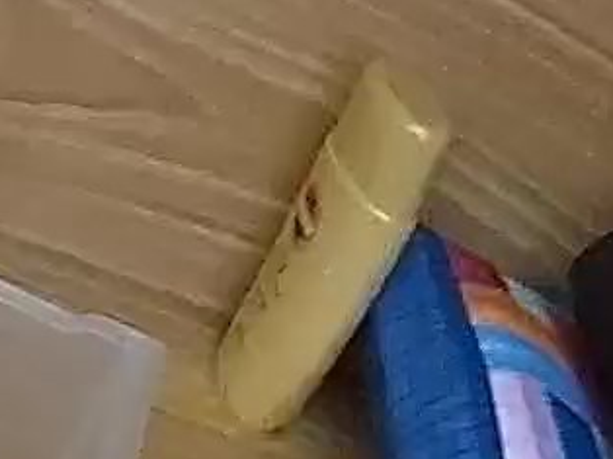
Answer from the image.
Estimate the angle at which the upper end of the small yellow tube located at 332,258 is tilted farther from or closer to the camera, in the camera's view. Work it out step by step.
Ends: upper 416,88; lower 236,422
Axis, lower to upper (right, down, forward): (0.45, -0.78, -0.43)
Result: Closer to the camera by 27 degrees
